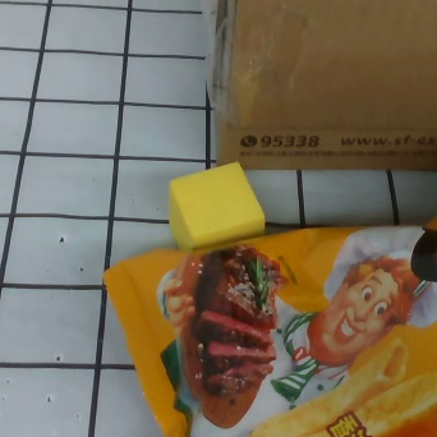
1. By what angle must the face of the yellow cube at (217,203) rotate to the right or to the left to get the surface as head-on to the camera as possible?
turn it 2° left
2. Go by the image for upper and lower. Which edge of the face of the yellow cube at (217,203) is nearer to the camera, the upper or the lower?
lower
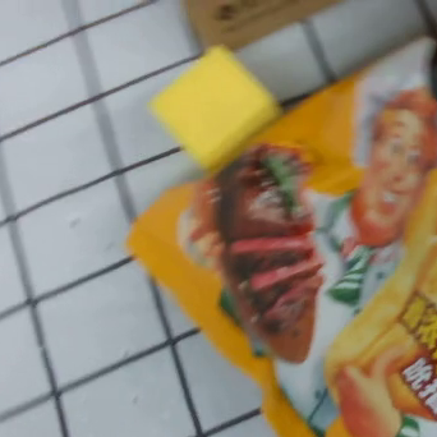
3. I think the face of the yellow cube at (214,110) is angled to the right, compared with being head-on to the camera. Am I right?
no
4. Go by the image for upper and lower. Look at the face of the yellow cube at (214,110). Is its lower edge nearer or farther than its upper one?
nearer
